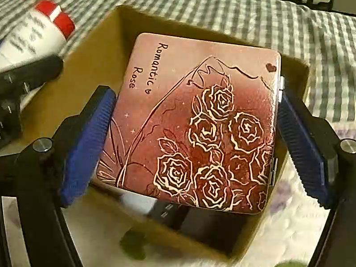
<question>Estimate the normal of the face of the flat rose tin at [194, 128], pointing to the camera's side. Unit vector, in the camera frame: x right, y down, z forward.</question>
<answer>x=-0.12, y=-0.23, z=-0.97</answer>
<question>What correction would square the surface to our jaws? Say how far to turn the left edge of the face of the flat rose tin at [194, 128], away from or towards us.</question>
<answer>turn it 4 degrees towards us</answer>
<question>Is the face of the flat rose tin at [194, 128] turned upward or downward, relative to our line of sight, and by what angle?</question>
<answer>14 degrees up</answer>
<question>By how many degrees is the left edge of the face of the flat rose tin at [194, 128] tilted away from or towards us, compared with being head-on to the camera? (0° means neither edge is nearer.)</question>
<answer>4 degrees away</answer>
